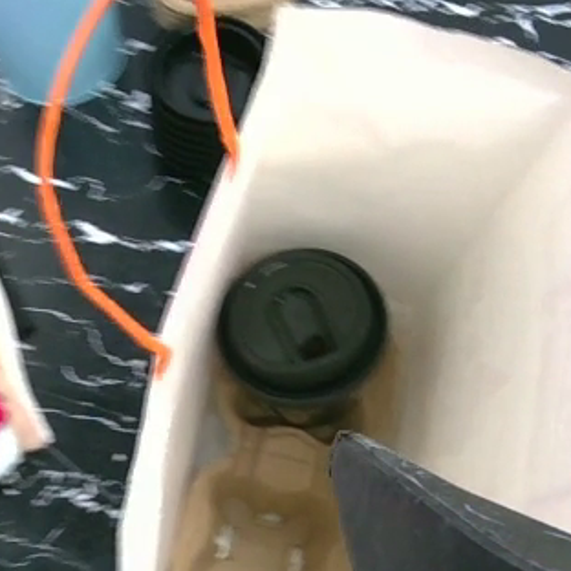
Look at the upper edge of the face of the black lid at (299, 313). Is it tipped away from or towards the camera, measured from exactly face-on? Away
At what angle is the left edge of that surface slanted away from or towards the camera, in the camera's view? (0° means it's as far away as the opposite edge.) 4° away
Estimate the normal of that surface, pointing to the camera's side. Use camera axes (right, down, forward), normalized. [-0.08, -0.43, -0.90]
